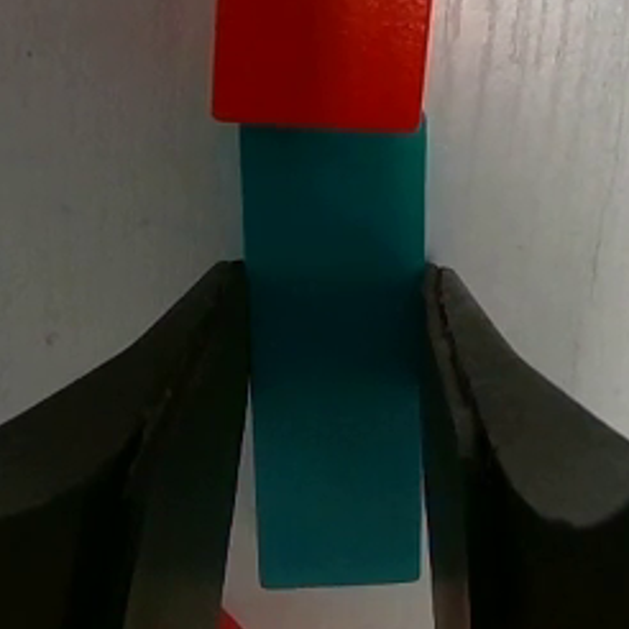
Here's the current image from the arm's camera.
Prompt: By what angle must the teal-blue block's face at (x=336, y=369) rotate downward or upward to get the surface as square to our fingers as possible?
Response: turn it 36° down

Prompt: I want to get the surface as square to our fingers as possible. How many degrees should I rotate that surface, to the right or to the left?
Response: turn it 4° left

